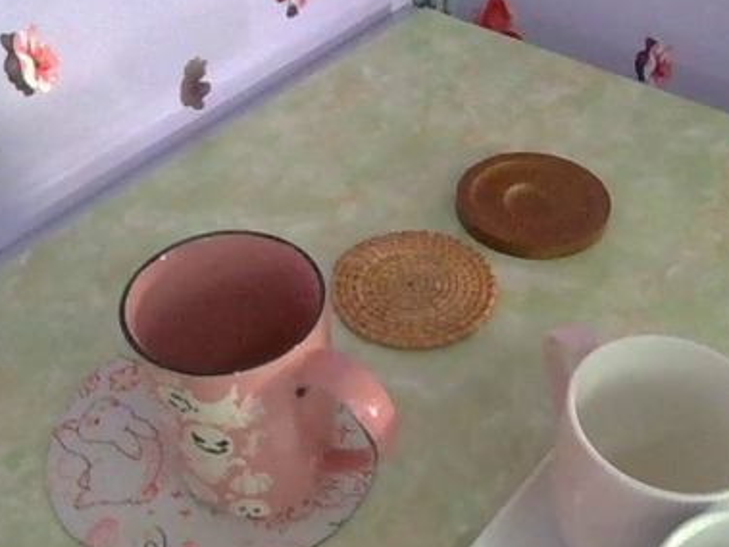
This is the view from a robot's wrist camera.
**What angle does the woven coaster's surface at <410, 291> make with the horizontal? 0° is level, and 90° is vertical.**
1°

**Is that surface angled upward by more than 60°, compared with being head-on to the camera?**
no

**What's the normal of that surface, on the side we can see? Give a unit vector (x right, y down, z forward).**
[-0.03, -0.73, -0.68]

